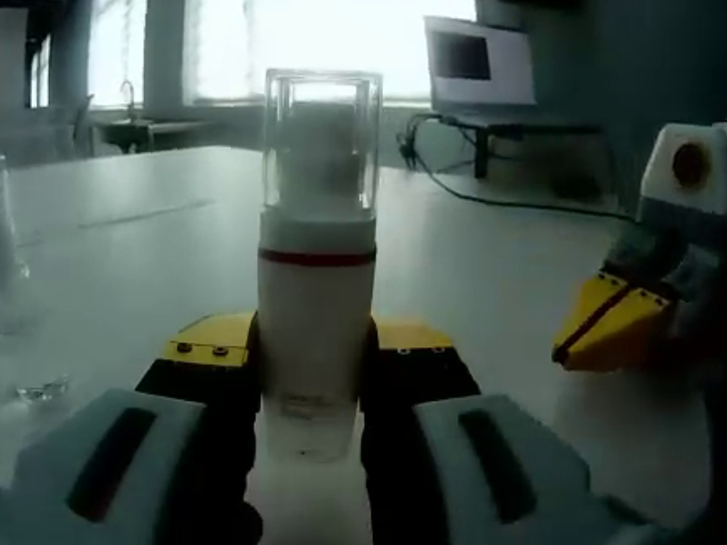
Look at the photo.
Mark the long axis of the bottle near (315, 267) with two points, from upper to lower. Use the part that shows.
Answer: (311, 70) and (316, 460)
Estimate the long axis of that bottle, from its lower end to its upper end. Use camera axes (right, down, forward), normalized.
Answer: (0.01, -0.94, -0.35)
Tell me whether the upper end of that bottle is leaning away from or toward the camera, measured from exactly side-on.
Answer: toward the camera
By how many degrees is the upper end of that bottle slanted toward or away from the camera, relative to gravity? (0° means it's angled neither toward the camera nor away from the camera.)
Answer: 5° away from the camera
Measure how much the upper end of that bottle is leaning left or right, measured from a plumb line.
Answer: 1° left
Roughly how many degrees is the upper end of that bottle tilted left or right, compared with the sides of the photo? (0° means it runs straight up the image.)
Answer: 1° left
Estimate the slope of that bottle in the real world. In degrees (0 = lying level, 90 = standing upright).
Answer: 85°
